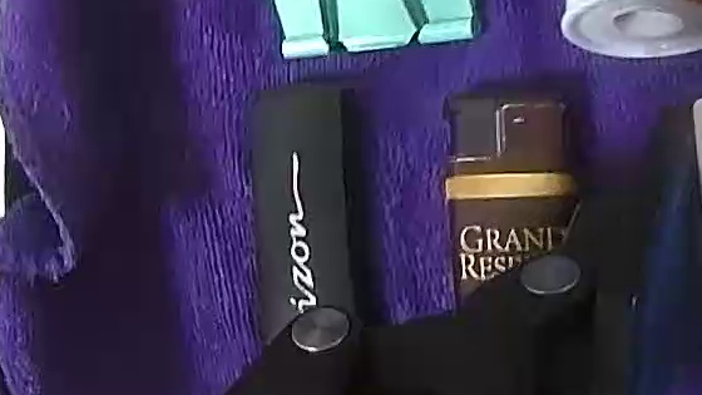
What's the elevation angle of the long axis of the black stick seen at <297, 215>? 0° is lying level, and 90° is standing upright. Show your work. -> Ends: upper <293, 80>; lower <311, 349>
Axis, lower to upper (right, down, forward): (-0.04, -0.98, 0.21)
Up: (-0.40, -0.15, -0.91)
Result: 2°
